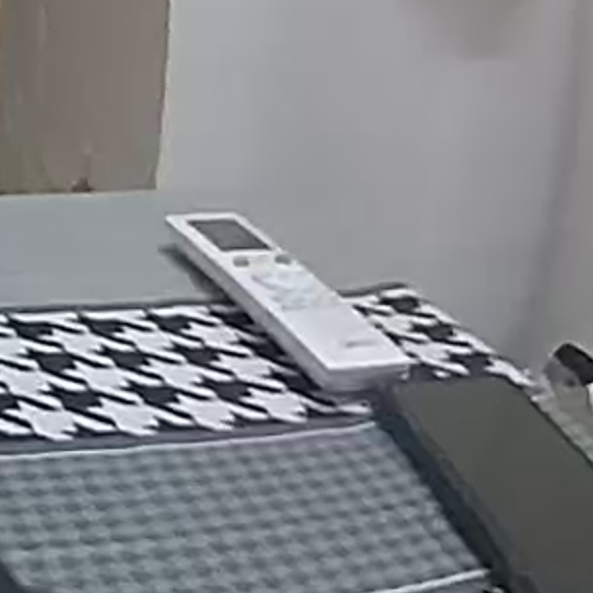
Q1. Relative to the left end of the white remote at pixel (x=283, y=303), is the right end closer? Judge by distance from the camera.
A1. yes

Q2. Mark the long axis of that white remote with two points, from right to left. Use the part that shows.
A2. (x=384, y=402) and (x=177, y=207)

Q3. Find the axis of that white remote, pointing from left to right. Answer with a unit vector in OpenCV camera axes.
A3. (0.50, 0.40, -0.77)

